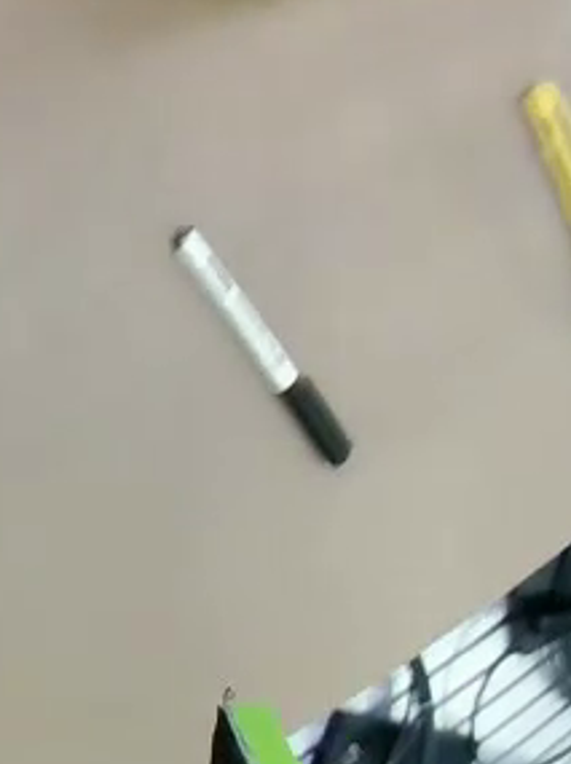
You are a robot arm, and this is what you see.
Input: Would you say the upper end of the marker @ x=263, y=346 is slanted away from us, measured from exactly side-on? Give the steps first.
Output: Ends: upper x=178, y=233; lower x=344, y=462
Axis, lower to upper (right, down, forward): x=-0.56, y=-0.76, z=-0.33
Result: no
